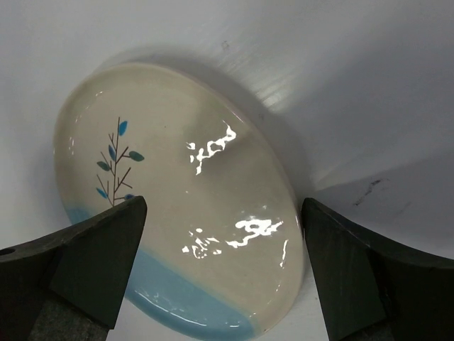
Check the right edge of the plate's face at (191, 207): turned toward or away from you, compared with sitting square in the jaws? toward
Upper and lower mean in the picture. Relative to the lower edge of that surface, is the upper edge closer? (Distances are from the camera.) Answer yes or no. yes
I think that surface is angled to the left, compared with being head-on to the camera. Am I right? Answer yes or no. yes
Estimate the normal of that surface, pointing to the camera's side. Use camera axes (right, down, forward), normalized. x=-0.45, y=0.36, z=-0.82
